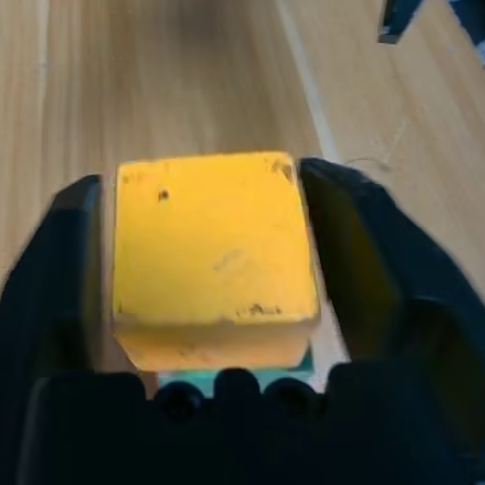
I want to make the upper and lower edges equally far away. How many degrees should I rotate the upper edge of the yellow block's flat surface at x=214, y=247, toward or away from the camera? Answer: Turn it toward the camera by 21 degrees.
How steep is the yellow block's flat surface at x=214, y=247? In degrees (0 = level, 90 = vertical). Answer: 3 degrees.
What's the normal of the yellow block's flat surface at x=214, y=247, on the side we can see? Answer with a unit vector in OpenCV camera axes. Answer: [0.01, -0.36, -0.93]
